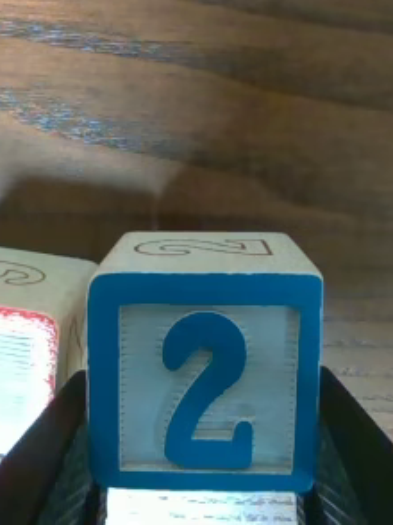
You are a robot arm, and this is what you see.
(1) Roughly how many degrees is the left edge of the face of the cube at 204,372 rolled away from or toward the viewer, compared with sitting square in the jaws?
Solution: 0 deg
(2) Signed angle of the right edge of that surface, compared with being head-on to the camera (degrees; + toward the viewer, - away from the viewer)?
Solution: 0
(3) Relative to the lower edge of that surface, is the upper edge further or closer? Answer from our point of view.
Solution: closer
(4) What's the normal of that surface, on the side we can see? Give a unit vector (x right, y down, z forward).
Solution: x=-0.01, y=0.14, z=-0.99
